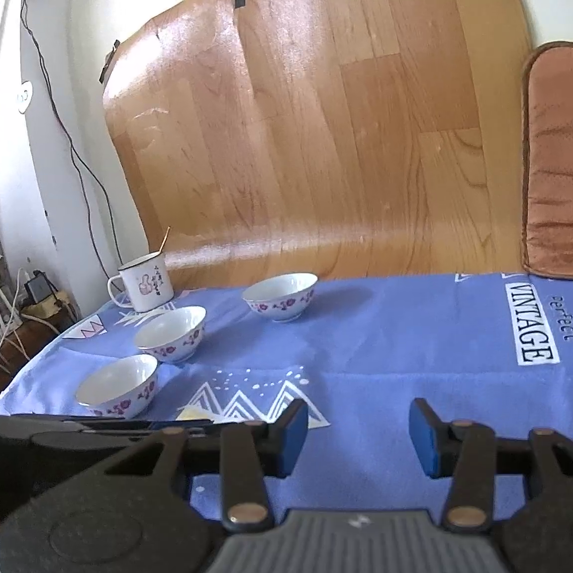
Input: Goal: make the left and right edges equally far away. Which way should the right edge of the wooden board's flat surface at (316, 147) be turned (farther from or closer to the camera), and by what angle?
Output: turn it farther from the camera by 23°
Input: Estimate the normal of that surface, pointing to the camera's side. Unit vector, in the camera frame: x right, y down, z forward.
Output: x=-0.45, y=0.43, z=-0.79
